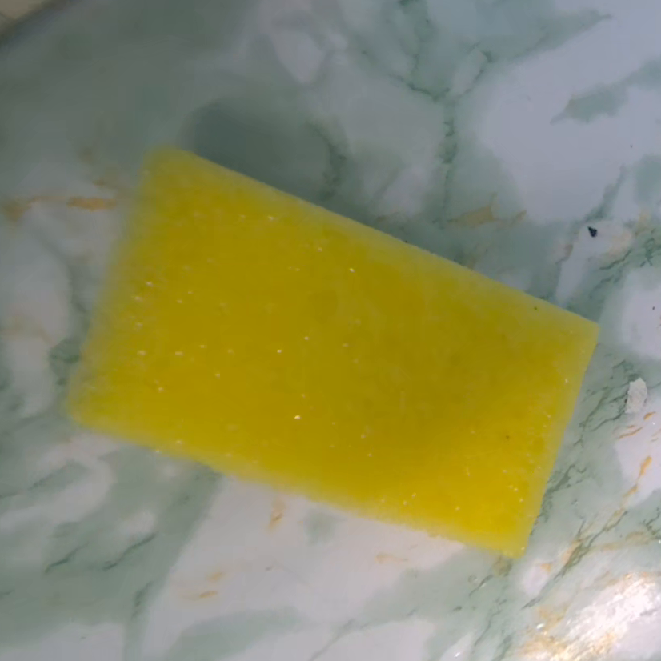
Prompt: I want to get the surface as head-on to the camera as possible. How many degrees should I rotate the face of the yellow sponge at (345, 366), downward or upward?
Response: Turn it up by 4 deg

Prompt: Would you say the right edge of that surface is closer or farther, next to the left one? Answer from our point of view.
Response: Closer

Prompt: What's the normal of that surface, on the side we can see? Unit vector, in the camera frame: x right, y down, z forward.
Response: [-0.37, 0.01, -0.93]

